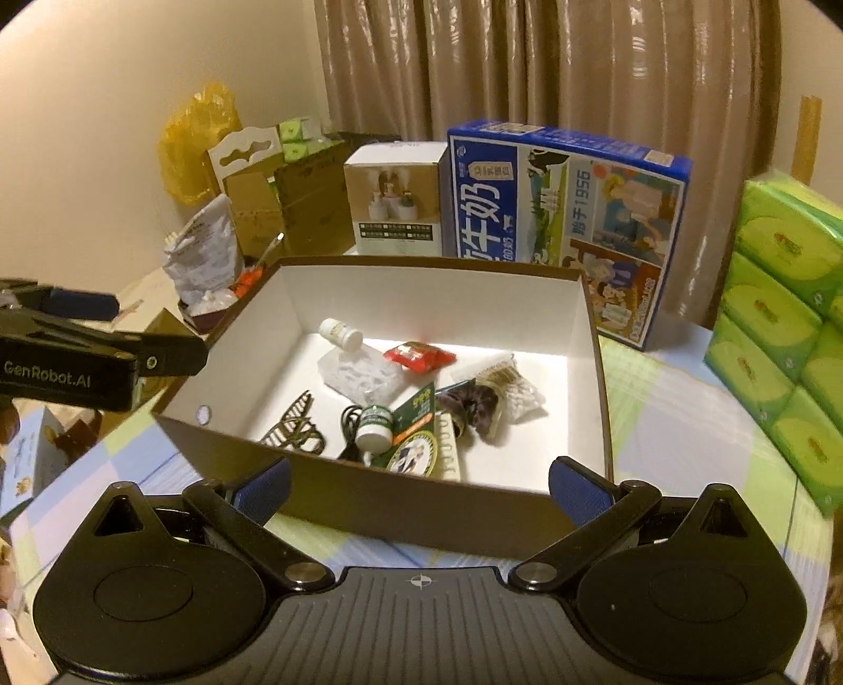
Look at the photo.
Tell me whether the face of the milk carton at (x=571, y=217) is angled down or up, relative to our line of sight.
down

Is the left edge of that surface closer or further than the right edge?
further

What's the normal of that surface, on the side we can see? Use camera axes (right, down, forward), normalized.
[-0.60, 0.57, -0.56]

